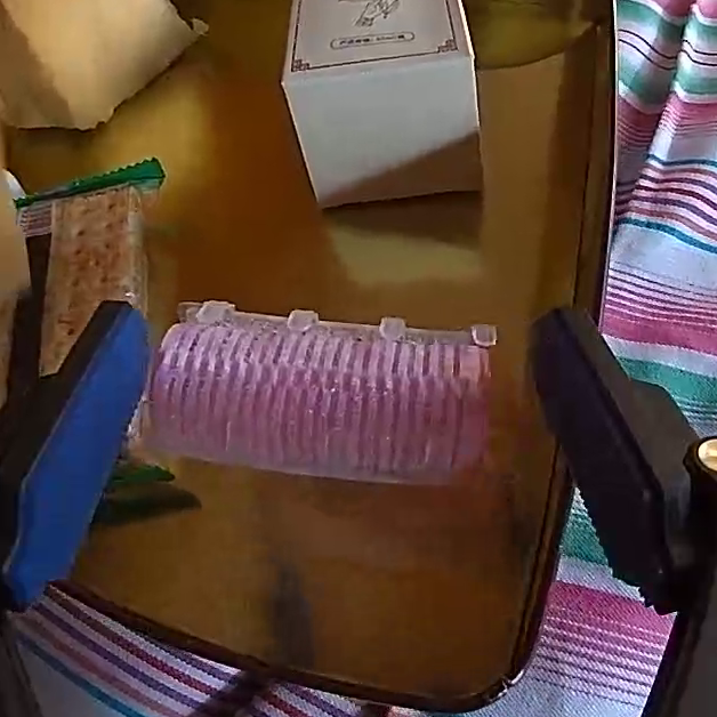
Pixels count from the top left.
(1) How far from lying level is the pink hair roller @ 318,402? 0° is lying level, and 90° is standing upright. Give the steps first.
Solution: Ends: right 493,414; left 143,378
Axis, left to right (right, down, forward): [0.98, 0.08, -0.18]
Up: [-0.10, -0.50, -0.86]
Result: 1°
